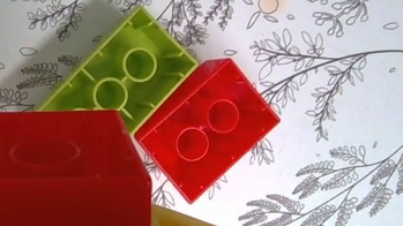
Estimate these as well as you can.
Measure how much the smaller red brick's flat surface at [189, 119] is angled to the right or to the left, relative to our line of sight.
Right by 23°

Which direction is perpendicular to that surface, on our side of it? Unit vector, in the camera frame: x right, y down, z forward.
(0.41, 0.02, -0.91)

